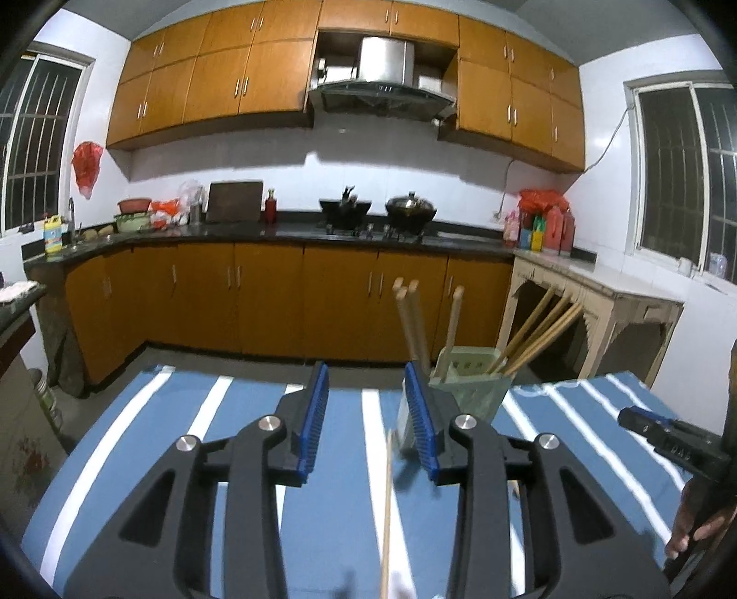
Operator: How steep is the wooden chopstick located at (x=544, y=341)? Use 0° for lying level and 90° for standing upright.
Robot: 60 degrees
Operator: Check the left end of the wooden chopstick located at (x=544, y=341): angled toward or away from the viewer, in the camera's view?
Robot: away from the viewer
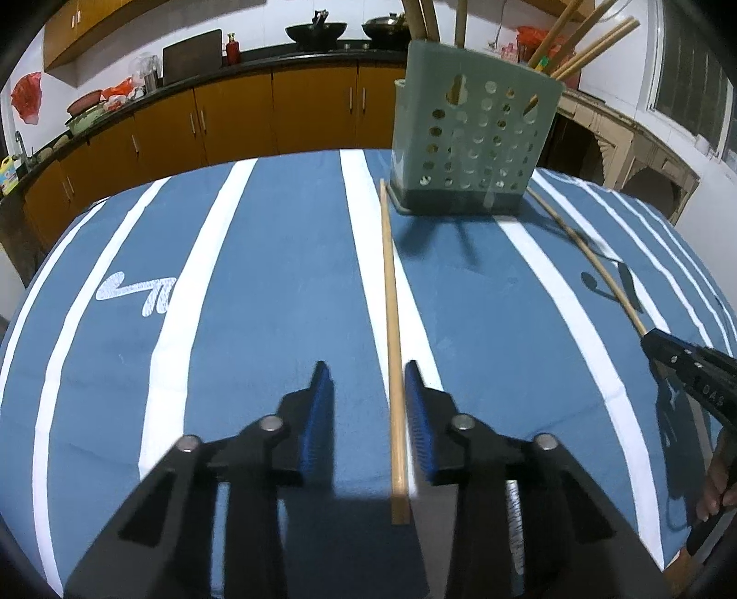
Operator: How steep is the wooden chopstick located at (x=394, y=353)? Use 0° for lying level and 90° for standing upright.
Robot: 0 degrees
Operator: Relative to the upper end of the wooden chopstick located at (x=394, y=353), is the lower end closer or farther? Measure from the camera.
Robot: closer
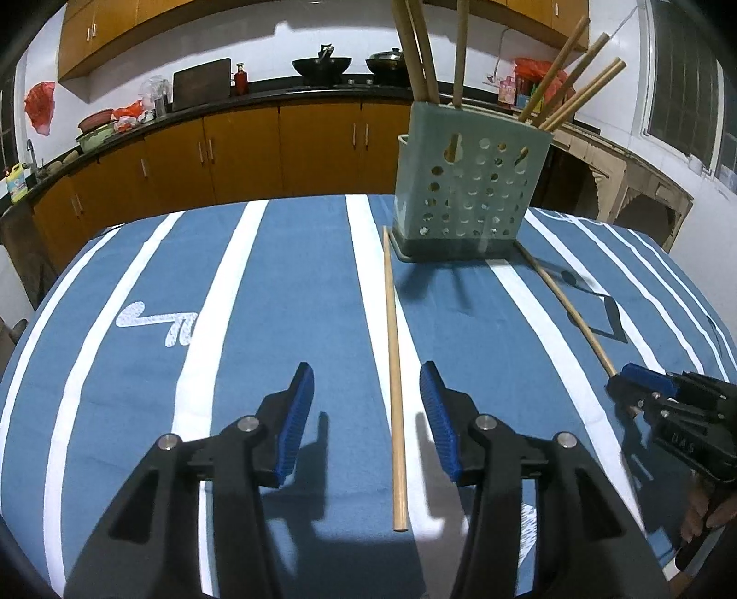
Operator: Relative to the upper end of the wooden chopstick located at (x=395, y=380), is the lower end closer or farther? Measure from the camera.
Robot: closer
